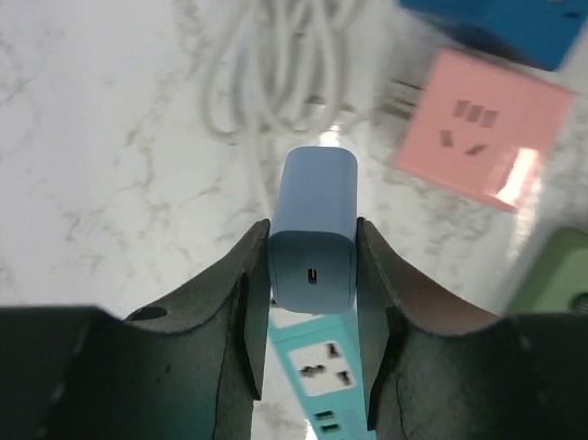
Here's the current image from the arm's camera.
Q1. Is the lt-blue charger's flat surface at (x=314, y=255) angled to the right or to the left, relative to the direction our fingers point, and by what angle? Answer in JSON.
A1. {"direction": "left", "degrees": 2}

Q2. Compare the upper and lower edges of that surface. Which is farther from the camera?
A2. lower

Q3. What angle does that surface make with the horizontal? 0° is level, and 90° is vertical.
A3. 22 degrees

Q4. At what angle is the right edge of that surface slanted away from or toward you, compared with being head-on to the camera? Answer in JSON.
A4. {"direction": "toward", "degrees": 4}

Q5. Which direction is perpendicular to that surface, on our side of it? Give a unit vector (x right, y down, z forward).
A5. (-0.09, 0.61, -0.79)

